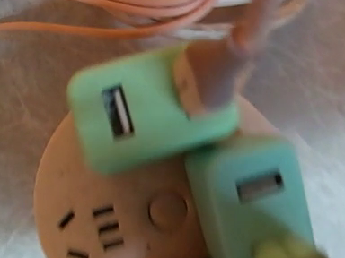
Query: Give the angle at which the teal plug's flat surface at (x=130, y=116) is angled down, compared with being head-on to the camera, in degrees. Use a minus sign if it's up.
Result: -2
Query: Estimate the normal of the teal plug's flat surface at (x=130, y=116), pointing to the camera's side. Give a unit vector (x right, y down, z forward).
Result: x=0.09, y=0.00, z=-1.00
